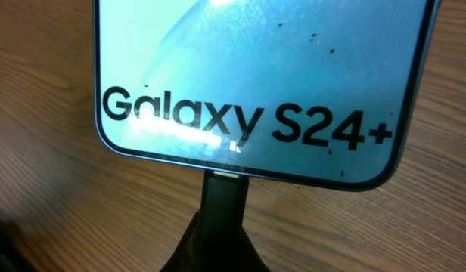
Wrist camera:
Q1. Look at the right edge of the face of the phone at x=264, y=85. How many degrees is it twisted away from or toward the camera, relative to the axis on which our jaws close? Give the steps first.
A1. Normal (right, down, forward): [-0.12, 0.21, -0.97]
Line between the fingertips: [1.00, 0.01, 0.04]
Result: 9° toward

